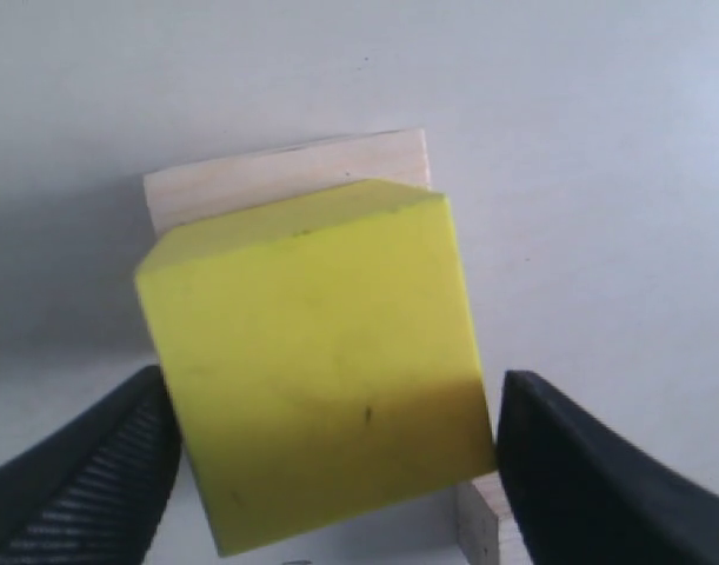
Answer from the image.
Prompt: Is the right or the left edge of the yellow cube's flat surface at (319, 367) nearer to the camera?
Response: The left edge.

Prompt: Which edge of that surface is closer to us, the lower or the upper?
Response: The upper edge.

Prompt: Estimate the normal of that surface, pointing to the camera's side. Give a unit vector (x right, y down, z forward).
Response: (0.22, 0.21, -0.95)

